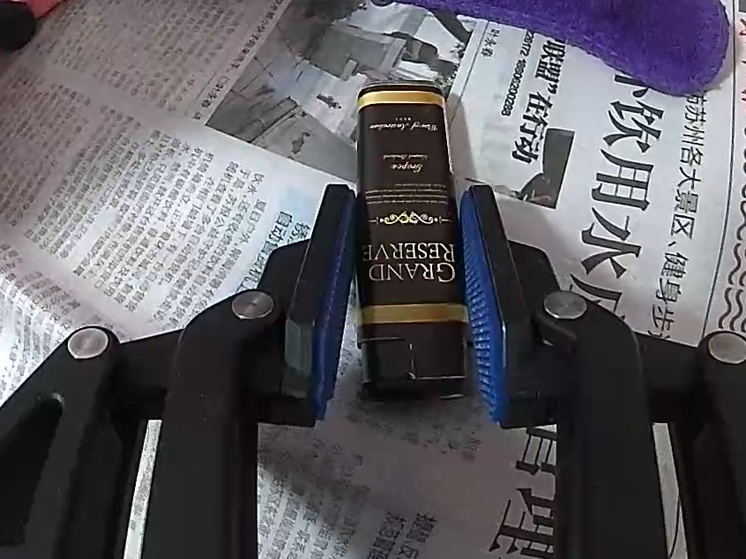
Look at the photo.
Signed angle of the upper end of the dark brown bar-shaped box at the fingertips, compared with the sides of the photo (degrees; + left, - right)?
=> 4
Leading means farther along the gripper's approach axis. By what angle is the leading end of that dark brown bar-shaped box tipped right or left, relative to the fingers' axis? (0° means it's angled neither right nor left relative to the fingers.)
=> 4° left
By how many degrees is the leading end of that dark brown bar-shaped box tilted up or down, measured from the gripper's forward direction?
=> 36° up
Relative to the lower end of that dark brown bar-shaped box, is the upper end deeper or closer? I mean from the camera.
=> Deeper
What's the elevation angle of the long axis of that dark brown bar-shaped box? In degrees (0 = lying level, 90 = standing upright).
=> 1°
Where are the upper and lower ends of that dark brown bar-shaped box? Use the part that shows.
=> (400, 83) and (419, 398)
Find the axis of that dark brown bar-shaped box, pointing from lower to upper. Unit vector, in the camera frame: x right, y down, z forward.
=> (-0.03, -0.96, 0.29)
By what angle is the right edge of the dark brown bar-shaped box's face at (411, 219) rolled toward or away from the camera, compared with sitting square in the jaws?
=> 4° away
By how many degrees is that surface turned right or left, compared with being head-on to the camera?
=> 5° right
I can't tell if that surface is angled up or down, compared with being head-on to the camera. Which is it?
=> Up
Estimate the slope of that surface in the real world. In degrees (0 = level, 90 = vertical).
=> 7°
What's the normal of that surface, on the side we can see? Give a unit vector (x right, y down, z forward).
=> (0.01, -0.30, -0.95)
